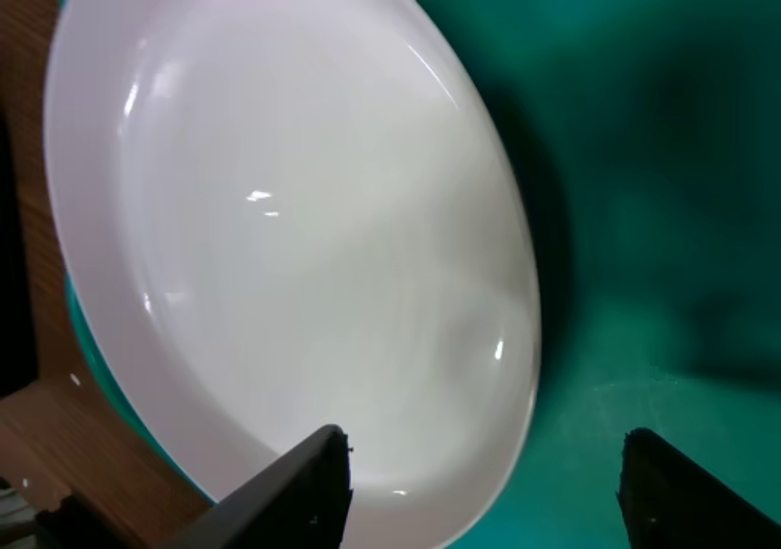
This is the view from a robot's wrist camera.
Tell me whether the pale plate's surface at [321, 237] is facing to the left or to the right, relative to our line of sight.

left

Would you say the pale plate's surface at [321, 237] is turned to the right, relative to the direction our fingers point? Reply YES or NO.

NO

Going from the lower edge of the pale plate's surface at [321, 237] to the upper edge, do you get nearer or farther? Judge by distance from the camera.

nearer

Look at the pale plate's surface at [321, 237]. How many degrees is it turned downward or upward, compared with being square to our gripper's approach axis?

7 degrees up

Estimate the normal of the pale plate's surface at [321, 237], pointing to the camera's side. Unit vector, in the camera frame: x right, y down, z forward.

[-0.58, 0.27, -0.77]

